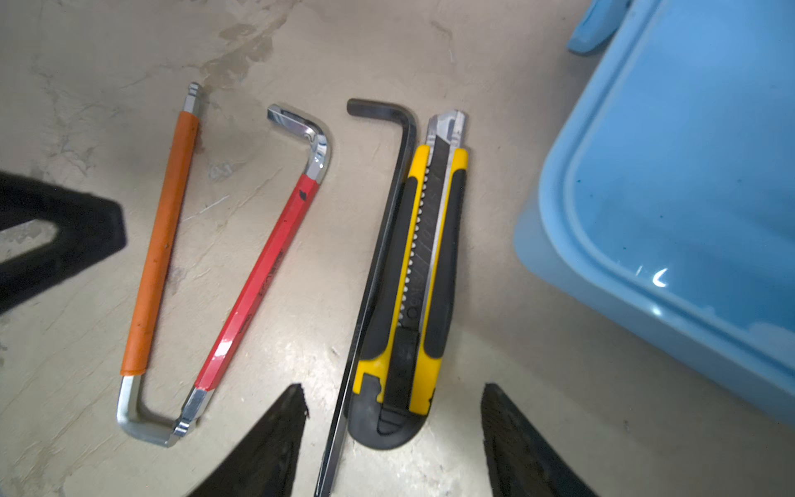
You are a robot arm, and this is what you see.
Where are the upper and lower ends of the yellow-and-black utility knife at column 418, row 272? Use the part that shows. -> column 450, row 109 and column 382, row 450
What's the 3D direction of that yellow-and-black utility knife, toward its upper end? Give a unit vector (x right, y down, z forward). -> x=0.22, y=-0.96, z=0.16
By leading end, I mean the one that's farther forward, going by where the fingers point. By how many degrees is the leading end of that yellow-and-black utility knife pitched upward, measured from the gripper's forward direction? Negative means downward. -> 53
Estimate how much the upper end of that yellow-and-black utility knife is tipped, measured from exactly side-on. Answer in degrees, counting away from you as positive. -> 7
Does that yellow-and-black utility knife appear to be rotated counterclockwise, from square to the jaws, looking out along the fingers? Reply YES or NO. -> NO
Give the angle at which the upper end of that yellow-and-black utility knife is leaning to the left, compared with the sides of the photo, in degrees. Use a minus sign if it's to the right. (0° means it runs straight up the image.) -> -11
